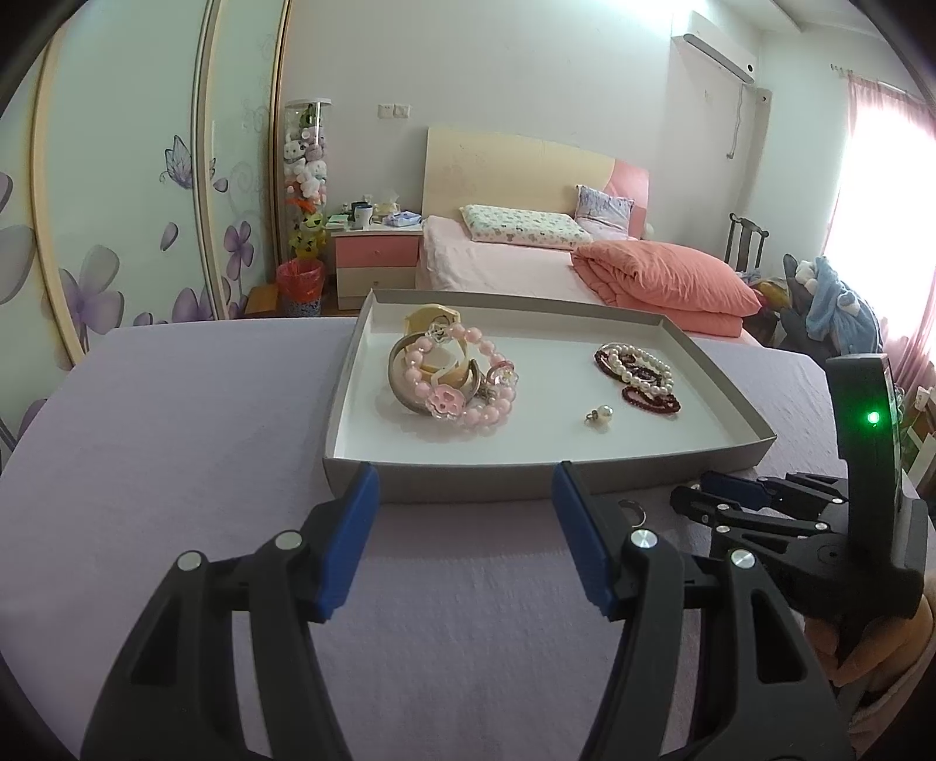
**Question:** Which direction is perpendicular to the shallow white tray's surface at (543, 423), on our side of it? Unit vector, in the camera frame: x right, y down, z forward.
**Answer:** x=0.12, y=-0.78, z=-0.61

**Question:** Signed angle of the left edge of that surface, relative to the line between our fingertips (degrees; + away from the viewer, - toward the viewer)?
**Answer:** -6

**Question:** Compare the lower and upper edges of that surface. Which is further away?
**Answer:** The upper edge

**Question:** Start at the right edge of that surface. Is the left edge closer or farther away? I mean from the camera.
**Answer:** Closer

